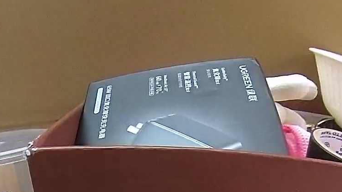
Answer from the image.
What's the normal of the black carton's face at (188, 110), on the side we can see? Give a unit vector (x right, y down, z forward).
x=-0.22, y=-0.76, z=-0.61
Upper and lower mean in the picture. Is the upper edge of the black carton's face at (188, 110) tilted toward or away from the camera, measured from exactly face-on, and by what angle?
49 degrees away from the camera.
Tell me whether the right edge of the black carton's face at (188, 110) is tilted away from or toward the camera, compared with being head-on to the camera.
Toward the camera.
